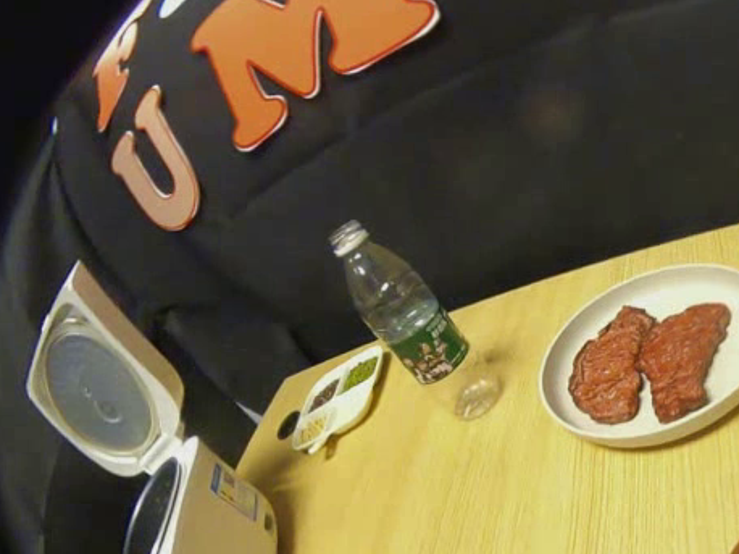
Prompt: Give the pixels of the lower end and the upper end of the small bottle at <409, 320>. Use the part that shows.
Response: <488, 409> and <339, 227>

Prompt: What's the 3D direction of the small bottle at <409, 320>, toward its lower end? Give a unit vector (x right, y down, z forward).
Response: x=0.60, y=0.79, z=0.10

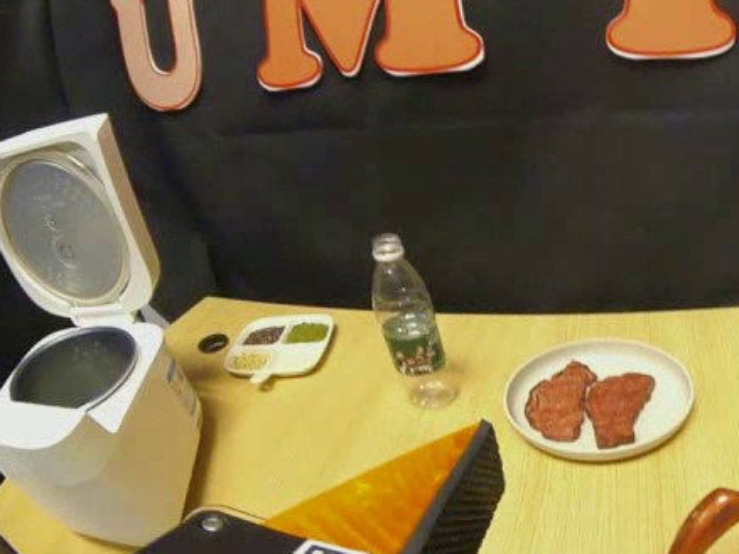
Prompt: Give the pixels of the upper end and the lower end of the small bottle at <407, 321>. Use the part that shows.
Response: <383, 234> and <437, 407>

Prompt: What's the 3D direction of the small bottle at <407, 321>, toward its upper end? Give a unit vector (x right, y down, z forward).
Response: x=-0.23, y=-0.93, z=-0.27

